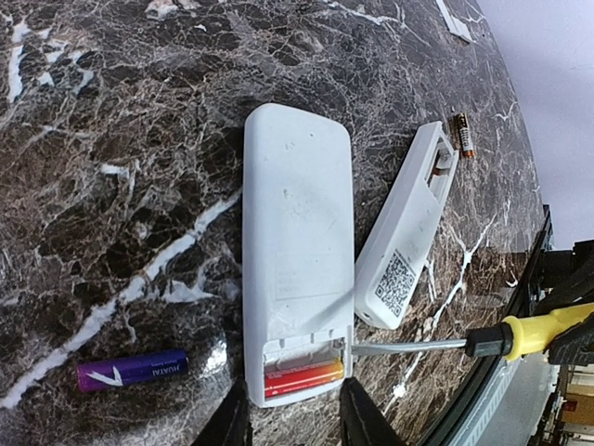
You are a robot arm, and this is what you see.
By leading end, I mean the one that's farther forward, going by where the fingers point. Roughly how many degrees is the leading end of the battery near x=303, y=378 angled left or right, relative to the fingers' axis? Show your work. Ends: right x=343, y=367; left x=262, y=386
Axis, left to right (right, down, forward): [0.85, 0.04, 0.52]
Fingers: [-0.02, -0.40, 0.92]
Result: right by 63 deg
